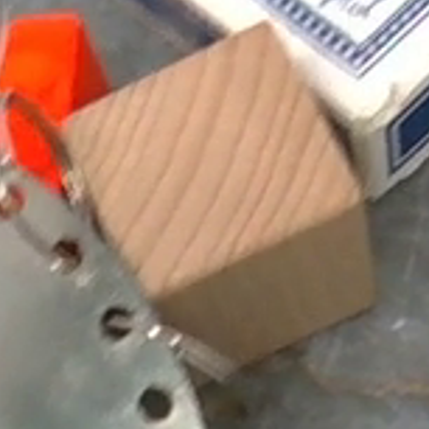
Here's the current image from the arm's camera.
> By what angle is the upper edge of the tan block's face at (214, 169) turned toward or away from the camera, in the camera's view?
Away from the camera by 31°
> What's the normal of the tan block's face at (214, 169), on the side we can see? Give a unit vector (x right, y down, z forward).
x=-0.16, y=-0.48, z=-0.86
